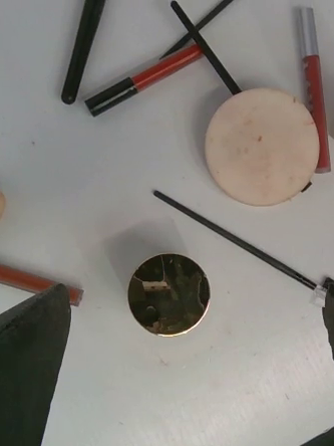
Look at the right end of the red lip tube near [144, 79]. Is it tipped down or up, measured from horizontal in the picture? up
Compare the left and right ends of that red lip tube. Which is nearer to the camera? left
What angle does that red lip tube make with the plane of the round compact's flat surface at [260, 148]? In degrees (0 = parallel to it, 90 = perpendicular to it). 10°
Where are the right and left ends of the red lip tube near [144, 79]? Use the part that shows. [200, 49] and [89, 109]
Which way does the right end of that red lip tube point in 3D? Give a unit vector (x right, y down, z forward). x=0.84, y=-0.52, z=0.12
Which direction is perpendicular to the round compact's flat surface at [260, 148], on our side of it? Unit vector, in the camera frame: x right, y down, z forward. x=-0.01, y=0.11, z=-0.99
